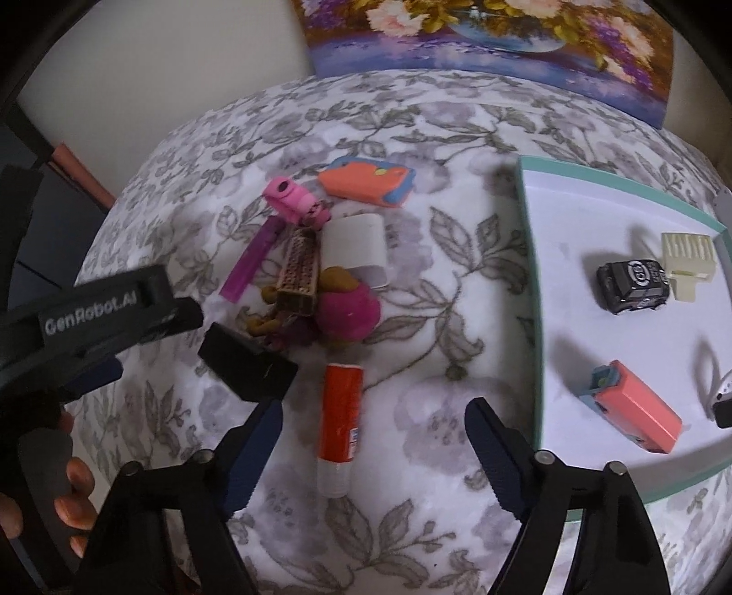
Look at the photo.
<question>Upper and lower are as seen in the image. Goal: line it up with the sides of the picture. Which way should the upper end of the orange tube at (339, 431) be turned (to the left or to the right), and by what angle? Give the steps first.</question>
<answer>Ends: upper (348, 365); lower (330, 498)
Result: Turn it left by 8 degrees.</answer>
